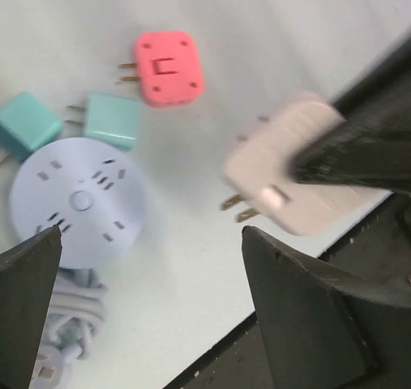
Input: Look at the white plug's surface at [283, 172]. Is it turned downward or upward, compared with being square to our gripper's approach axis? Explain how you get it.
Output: Normal (right, down, forward): x=-0.03, y=0.48, z=-0.87
Fingers: x=-0.11, y=-0.77, z=0.63
Result: Upward
